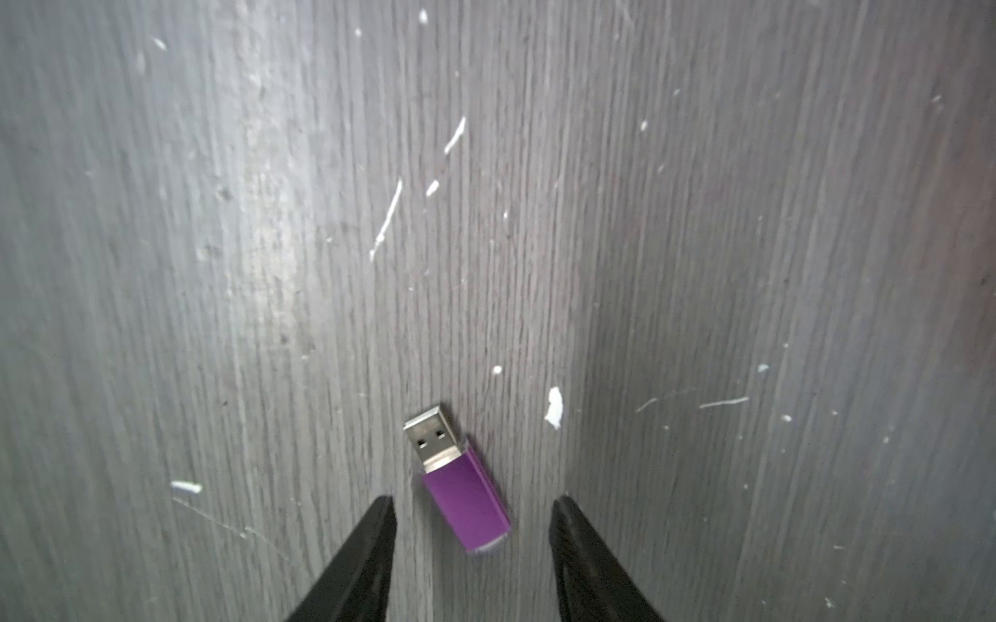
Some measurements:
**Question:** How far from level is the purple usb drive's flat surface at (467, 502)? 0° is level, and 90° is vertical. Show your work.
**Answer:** Normal (right, down, forward): [0.24, 0.15, -0.96]
Up: [0.13, 0.22, -0.97]
Result: 7 degrees

